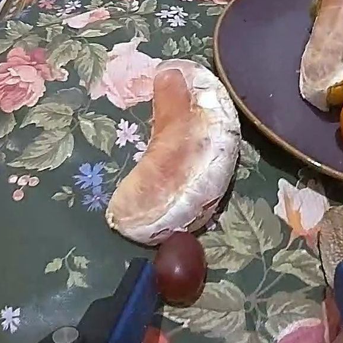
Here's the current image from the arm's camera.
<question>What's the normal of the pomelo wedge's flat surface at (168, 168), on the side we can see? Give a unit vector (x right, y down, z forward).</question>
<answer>x=-0.38, y=-0.54, z=-0.75</answer>
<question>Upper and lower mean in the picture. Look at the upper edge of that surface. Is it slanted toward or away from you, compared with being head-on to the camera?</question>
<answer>Away</answer>
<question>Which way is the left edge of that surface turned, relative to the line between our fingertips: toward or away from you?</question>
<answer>Away</answer>
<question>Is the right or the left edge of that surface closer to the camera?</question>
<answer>Right</answer>
